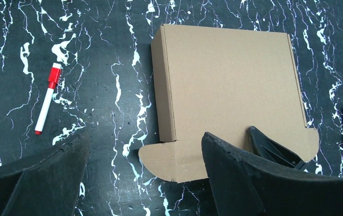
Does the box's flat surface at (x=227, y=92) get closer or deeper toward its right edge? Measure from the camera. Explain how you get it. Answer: Normal (right, down, forward): (0.36, -0.16, -0.92)
Result: Deeper.
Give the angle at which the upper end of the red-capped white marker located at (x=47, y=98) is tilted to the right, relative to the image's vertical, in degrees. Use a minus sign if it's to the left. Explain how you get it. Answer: Ends: upper (x=58, y=63); lower (x=37, y=134)
Result: 16
